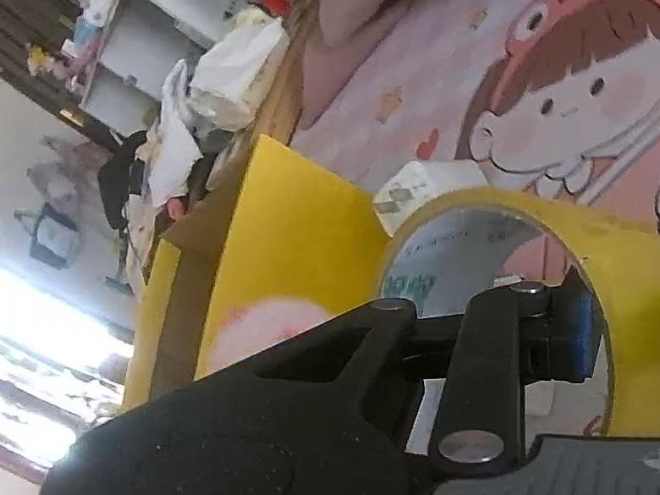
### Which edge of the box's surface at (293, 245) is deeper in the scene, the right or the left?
the right edge

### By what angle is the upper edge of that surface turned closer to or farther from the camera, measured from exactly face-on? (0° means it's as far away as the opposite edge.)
13 degrees farther from the camera

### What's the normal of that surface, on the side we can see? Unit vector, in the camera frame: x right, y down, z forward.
[0.49, -0.21, -0.84]

